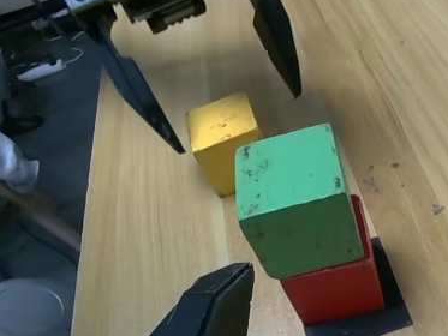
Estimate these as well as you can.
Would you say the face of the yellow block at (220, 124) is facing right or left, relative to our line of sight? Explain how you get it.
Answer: Normal (right, down, forward): x=-0.36, y=-0.70, z=-0.62
Result: Left
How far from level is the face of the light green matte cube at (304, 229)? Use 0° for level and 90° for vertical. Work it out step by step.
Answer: Normal (right, down, forward): x=0.00, y=0.61, z=-0.79
Up: x=-0.35, y=-0.71, z=-0.61
Result: 87 degrees
